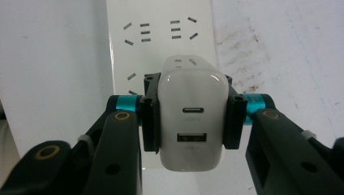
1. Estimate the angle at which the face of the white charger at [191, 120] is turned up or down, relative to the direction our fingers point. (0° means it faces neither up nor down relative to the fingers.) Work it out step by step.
Normal (right, down, forward): [0.01, 0.32, -0.95]
Fingers: [-0.01, -0.31, 0.95]
Result: Down by 1 degree
